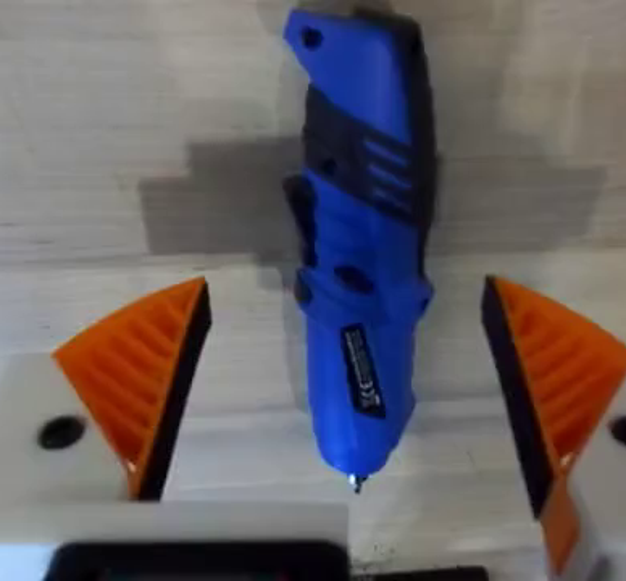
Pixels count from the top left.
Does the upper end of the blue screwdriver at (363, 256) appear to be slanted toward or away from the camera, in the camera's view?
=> toward
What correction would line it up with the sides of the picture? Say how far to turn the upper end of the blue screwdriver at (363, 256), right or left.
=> turn it left by 3 deg
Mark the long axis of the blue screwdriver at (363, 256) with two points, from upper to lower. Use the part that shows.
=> (374, 10) and (353, 492)
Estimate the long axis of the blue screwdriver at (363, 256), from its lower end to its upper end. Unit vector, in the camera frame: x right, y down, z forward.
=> x=0.00, y=-0.87, z=-0.49
